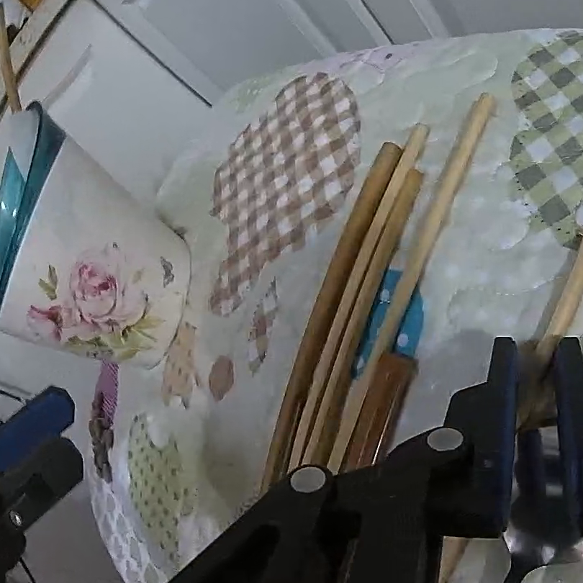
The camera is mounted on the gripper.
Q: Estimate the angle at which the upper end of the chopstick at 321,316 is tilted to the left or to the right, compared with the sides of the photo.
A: 20 deg right
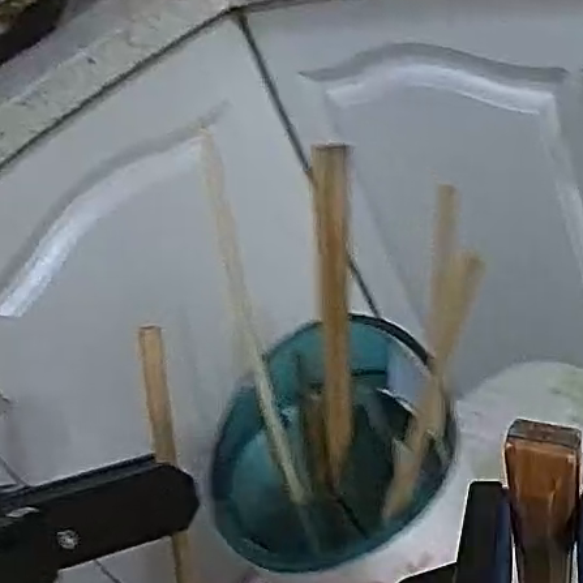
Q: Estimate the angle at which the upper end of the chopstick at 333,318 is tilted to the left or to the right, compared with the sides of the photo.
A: 1 deg left
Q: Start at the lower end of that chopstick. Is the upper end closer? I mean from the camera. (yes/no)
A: Yes
